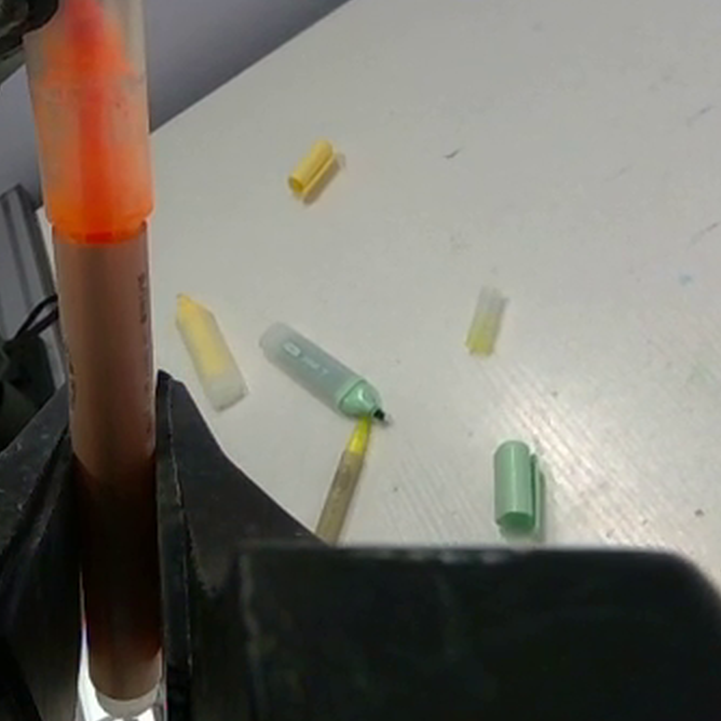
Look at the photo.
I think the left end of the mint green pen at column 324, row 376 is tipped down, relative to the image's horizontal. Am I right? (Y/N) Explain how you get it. Ends: left column 264, row 332; right column 386, row 420
Result: N
